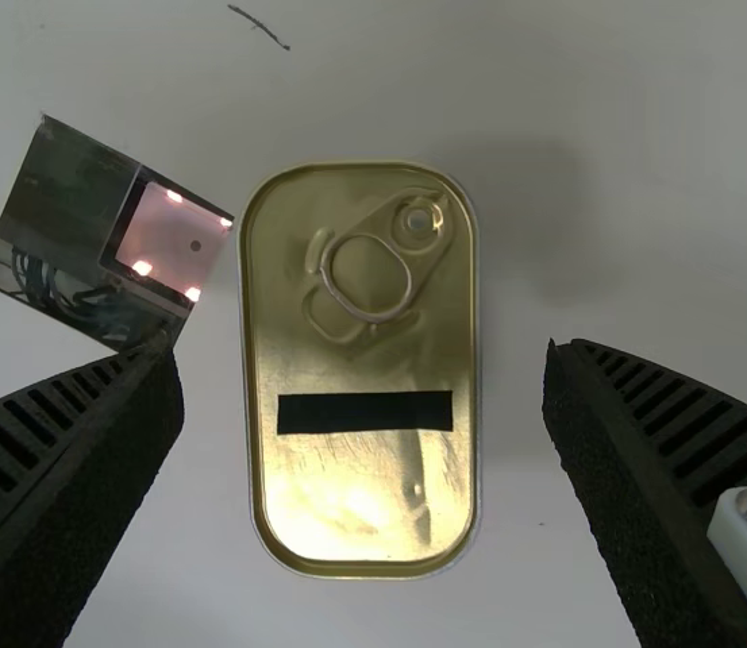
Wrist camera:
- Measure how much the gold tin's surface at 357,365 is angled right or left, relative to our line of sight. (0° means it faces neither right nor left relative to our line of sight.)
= 6° left.
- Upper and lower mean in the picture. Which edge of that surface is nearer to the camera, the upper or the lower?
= The upper edge.
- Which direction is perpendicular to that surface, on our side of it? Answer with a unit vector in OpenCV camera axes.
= (-0.08, 0.10, -0.99)
